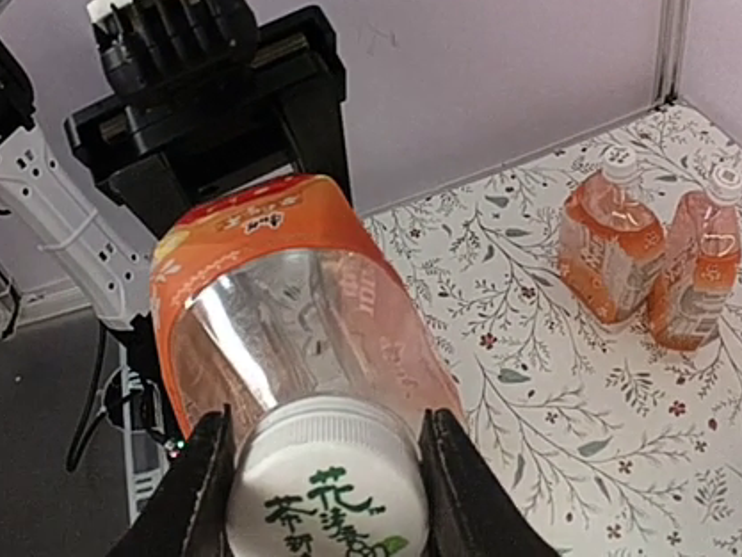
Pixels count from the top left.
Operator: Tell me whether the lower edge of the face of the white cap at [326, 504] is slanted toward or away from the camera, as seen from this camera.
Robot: away
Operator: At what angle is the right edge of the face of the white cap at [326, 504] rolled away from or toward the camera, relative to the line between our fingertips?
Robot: 1° away
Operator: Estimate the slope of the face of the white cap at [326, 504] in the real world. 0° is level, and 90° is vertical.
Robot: 52°
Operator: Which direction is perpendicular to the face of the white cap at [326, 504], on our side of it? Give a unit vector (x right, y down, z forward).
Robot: x=0.09, y=0.19, z=-0.98
